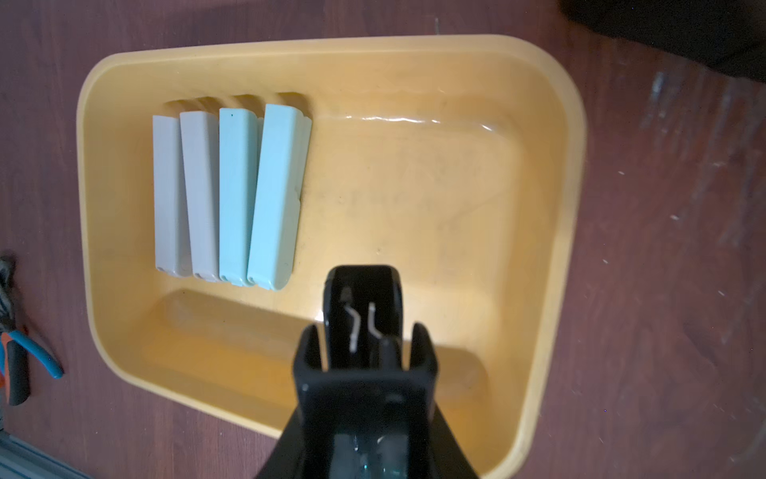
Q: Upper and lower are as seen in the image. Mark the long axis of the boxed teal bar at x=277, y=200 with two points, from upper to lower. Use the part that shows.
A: x=287, y=105 and x=267, y=289
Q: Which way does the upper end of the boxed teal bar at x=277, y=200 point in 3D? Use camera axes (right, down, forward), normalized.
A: x=0.17, y=-0.97, z=-0.16
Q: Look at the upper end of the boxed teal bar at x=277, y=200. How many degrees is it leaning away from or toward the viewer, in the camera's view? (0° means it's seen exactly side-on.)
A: 5° toward.
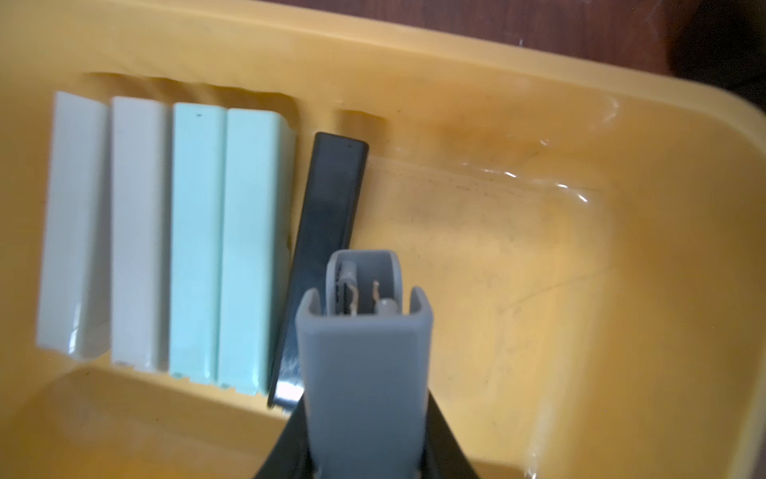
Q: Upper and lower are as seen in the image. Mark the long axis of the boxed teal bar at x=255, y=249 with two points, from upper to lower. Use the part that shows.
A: x=264, y=110 and x=245, y=397
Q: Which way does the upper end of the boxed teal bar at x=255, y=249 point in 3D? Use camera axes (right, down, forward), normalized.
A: x=0.09, y=-0.99, z=-0.05
